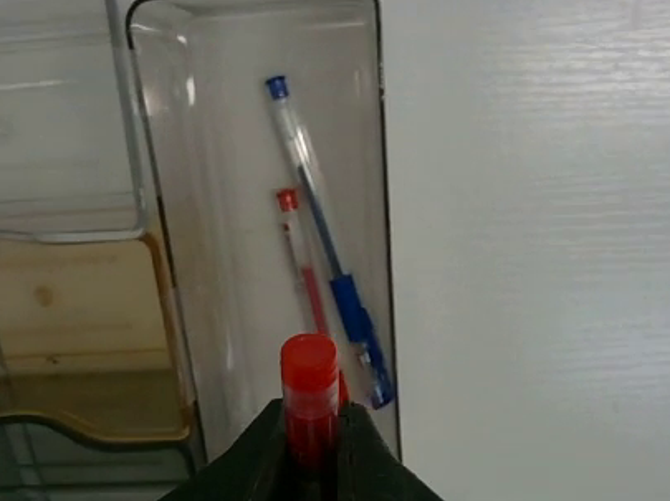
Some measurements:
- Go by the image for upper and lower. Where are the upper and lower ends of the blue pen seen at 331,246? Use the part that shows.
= 273,77 and 385,405
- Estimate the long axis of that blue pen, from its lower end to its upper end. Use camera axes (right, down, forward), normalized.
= [-0.32, -0.93, -0.17]
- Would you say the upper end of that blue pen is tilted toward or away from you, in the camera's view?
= toward me
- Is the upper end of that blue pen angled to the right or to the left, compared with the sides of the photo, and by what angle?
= 19 degrees to the left
